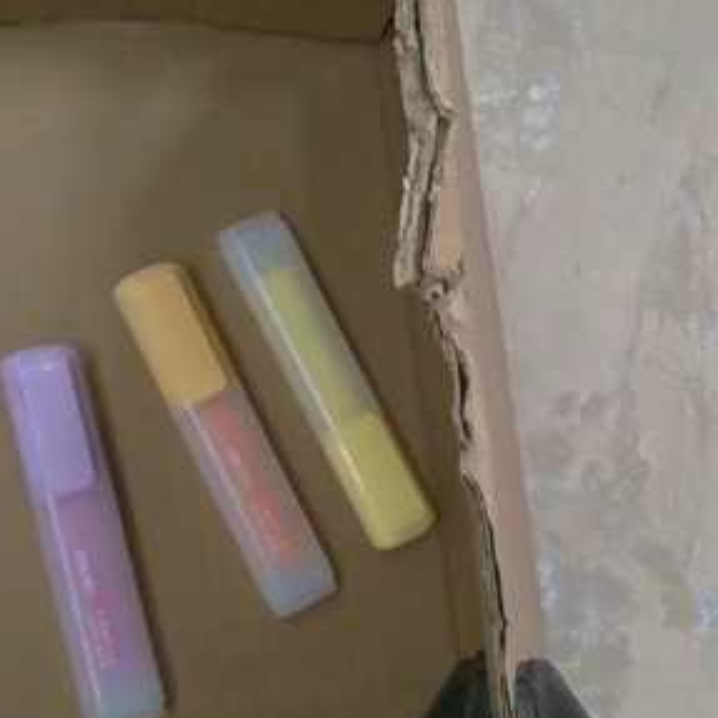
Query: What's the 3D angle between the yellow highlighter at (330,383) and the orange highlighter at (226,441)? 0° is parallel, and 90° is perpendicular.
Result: 4 deg
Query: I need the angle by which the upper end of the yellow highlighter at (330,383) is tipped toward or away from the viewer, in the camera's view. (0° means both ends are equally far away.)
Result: 6 deg away
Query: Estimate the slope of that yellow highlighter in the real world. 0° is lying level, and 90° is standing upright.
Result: 4 deg
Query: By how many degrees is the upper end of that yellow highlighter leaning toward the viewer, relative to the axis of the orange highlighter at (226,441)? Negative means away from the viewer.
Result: -4
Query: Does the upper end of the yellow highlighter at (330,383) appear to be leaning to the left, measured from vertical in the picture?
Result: Yes
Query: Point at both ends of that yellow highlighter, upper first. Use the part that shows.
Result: (246,220) and (411,540)
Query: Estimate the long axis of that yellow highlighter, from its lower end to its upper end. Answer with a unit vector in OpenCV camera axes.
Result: x=-0.45, y=-0.89, z=0.11
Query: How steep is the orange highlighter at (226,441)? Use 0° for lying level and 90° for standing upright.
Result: 0 deg
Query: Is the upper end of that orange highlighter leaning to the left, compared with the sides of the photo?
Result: Yes
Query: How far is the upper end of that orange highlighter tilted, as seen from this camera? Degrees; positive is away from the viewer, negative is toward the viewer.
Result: 2
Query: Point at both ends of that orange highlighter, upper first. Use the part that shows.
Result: (143,269) and (306,606)
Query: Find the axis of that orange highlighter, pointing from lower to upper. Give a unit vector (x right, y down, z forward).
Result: x=-0.42, y=-0.91, z=0.05
